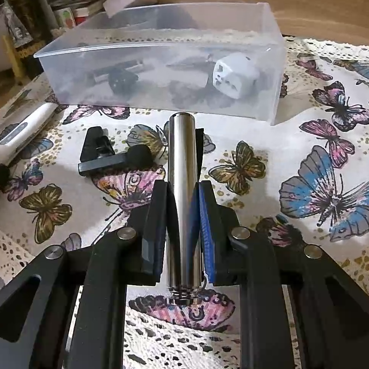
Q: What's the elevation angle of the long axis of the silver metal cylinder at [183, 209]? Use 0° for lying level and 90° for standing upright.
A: 11°
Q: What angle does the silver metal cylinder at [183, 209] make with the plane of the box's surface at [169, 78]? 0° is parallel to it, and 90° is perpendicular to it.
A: 74°
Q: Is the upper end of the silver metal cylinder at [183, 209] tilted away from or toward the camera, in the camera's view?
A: away
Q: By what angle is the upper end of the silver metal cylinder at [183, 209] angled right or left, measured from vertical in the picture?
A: 0°
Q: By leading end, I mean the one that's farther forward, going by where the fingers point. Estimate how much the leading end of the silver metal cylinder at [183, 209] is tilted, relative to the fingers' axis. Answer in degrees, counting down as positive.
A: -40
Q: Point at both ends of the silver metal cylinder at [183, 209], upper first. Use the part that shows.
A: [183, 112] and [183, 304]
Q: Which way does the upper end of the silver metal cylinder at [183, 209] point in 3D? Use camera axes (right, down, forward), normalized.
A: [0.00, -0.92, 0.39]
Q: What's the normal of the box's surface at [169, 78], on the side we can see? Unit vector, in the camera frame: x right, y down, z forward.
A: [-0.23, 0.84, -0.50]
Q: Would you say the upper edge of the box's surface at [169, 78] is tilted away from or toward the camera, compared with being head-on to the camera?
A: toward
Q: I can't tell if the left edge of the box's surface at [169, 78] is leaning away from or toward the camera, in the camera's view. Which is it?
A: away
